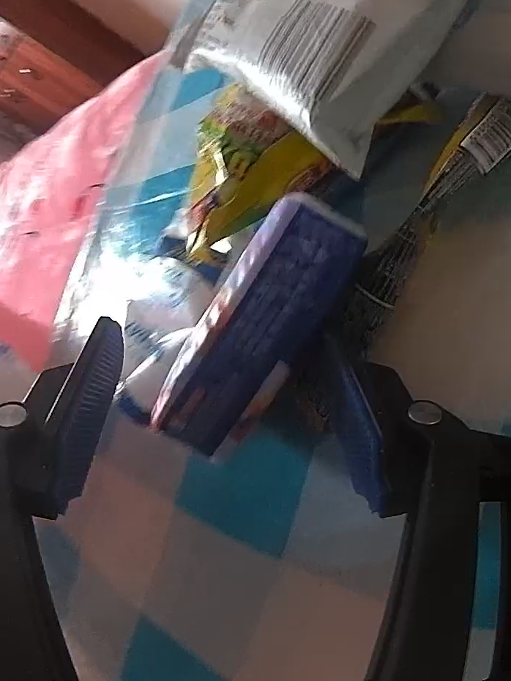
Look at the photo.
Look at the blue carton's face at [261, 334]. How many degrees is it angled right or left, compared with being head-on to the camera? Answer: 7 deg right
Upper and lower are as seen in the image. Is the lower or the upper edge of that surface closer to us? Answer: upper
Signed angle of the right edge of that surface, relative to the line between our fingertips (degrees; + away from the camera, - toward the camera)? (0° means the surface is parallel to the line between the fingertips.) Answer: 1
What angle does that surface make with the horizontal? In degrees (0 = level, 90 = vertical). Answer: 54 deg
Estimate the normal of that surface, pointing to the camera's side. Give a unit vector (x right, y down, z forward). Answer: [0.10, 0.19, -0.98]
